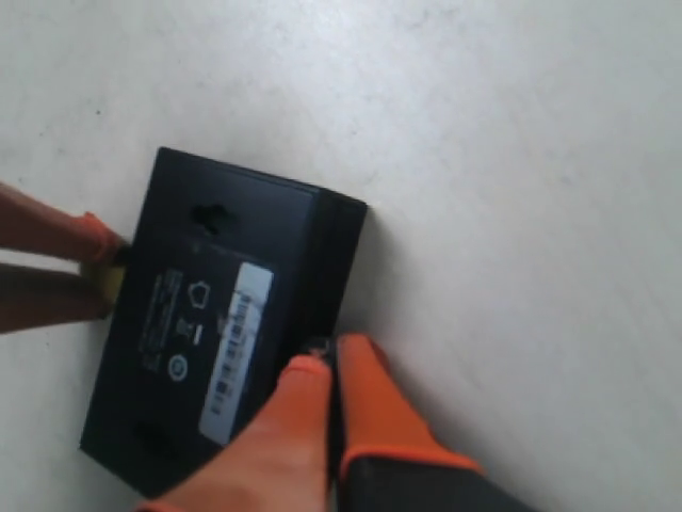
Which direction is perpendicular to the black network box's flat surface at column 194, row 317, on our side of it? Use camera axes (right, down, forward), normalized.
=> x=-0.48, y=-0.05, z=-0.88
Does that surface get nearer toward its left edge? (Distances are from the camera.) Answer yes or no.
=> No
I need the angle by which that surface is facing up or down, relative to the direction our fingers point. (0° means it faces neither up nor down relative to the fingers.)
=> Up by 25 degrees
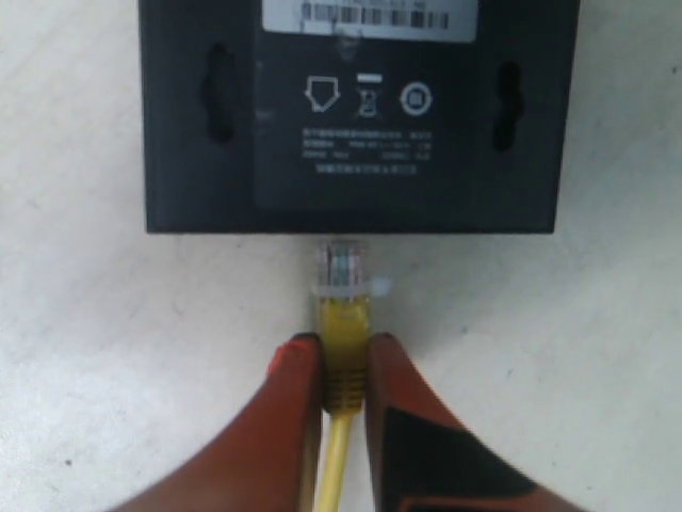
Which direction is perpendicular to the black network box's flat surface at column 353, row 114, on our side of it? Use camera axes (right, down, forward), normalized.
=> x=0.16, y=0.23, z=-0.96
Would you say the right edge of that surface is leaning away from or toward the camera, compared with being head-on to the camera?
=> Away
